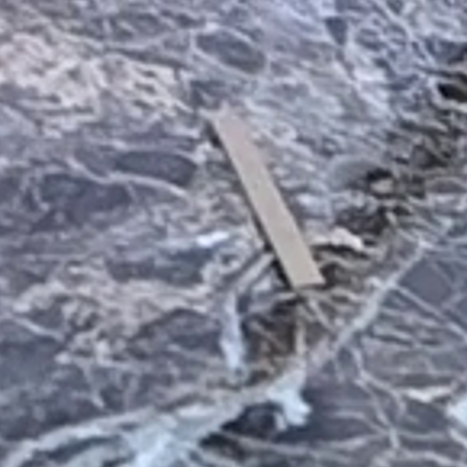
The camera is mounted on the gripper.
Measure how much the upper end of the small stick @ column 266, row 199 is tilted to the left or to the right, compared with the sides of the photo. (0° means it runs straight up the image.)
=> 27° left
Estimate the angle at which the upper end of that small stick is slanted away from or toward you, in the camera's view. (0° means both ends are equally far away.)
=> 30° away
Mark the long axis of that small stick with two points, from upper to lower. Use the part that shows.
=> column 220, row 109 and column 310, row 289
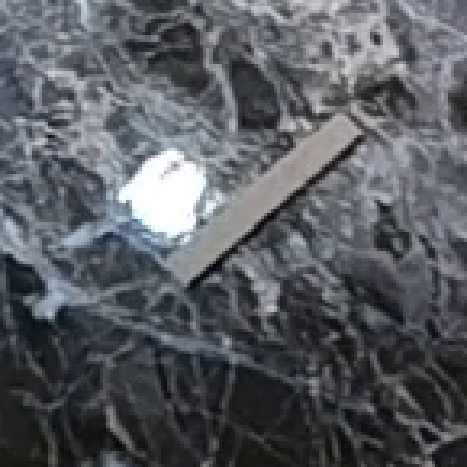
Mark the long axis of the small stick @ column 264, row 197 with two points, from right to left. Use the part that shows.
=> column 353, row 120 and column 175, row 276
